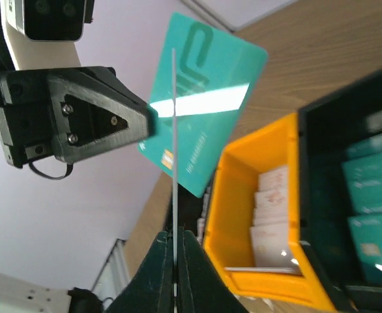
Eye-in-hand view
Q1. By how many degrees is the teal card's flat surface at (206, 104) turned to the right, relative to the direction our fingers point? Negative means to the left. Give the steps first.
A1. Normal (right, down, forward): (-0.53, 0.31, -0.79)
Fingers: (-0.06, -0.44, 0.90)
Result: -36

